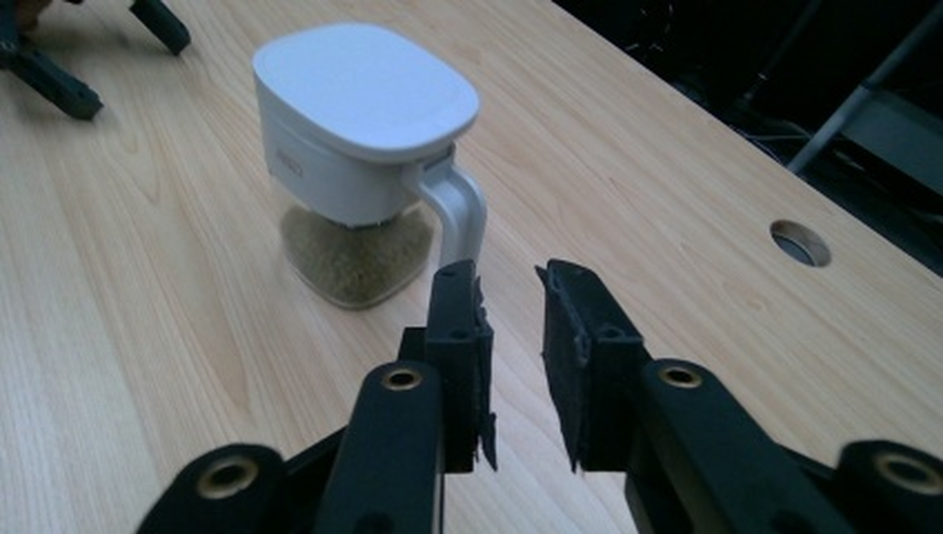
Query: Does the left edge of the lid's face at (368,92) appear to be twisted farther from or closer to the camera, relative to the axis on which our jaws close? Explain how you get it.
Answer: Normal (right, down, forward): (0.20, -0.61, -0.77)
Line between the fingertips: (1.00, 0.01, 0.01)
Result: closer
